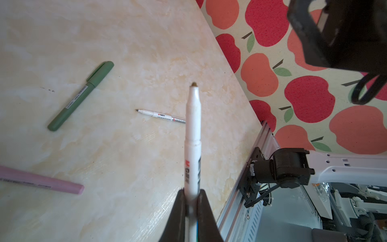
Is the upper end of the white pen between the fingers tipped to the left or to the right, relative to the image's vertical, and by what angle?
1° to the right
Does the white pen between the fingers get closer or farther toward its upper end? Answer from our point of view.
Closer
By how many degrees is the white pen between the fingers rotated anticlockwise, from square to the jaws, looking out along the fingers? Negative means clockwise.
-1
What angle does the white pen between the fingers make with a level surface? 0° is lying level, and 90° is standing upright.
30°
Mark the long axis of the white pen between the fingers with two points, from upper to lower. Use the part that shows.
(194, 82) and (191, 241)
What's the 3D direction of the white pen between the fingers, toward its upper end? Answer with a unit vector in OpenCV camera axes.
[0.02, -0.97, -0.24]
